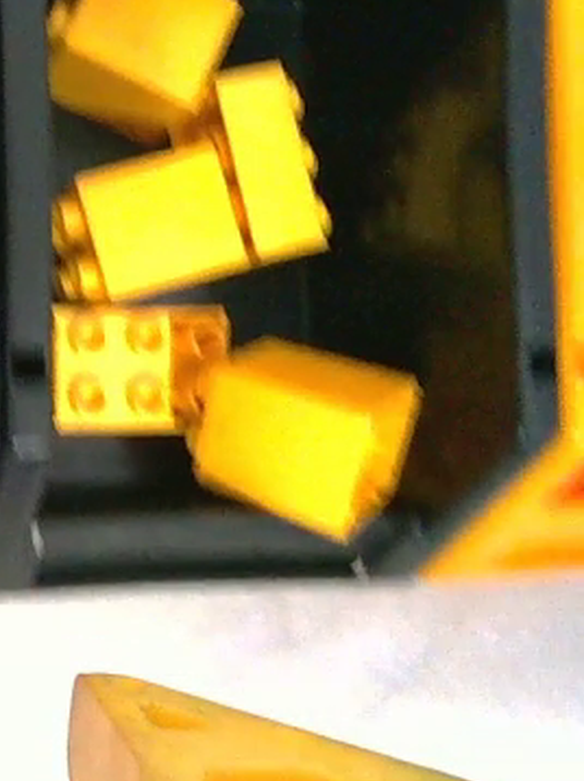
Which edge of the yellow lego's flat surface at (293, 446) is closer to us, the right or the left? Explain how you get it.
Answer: Normal (right, down, forward): (-0.48, 0.12, -0.87)
Result: right
